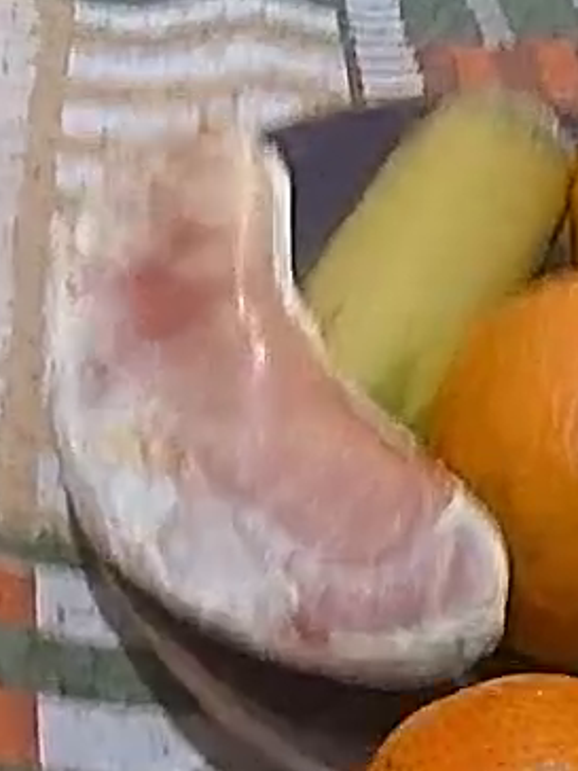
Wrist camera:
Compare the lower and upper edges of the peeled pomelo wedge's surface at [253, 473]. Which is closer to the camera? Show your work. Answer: Normal (right, down, forward): [-0.23, -0.57, -0.79]
Result: The lower edge.
